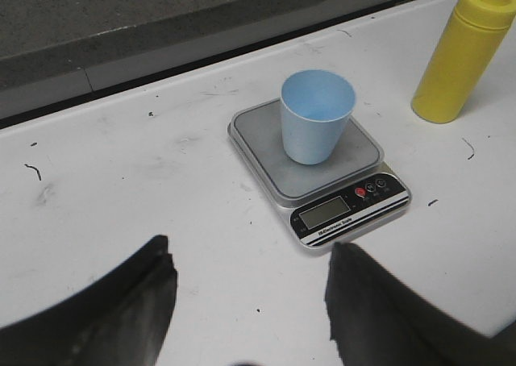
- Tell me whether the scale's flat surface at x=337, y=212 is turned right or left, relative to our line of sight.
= Right.
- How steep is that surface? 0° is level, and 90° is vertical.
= 6 degrees.
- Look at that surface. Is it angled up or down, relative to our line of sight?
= Up.
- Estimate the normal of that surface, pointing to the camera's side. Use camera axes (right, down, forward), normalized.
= [0.09, -0.50, -0.86]
